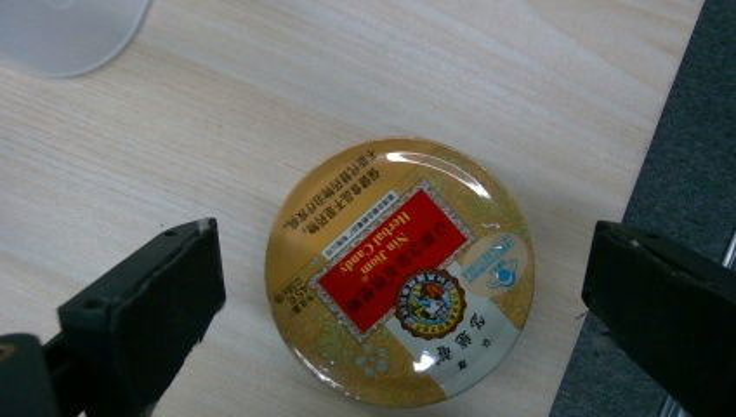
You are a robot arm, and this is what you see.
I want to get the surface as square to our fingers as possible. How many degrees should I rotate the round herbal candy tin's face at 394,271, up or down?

Turn it 20 degrees down

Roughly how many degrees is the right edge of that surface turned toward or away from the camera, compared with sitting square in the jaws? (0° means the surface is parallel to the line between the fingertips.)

1 degree toward

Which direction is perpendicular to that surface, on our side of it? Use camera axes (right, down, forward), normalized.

(-0.01, -0.04, -1.00)

